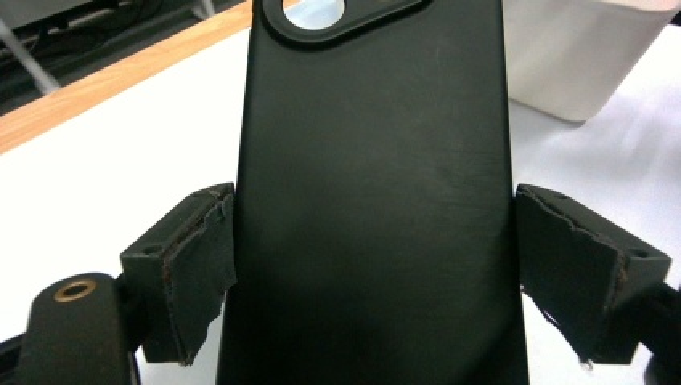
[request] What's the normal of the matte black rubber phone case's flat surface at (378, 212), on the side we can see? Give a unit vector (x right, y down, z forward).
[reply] [0.03, -0.18, -0.98]
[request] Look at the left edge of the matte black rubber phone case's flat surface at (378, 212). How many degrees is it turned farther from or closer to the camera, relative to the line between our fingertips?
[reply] closer by 2 deg
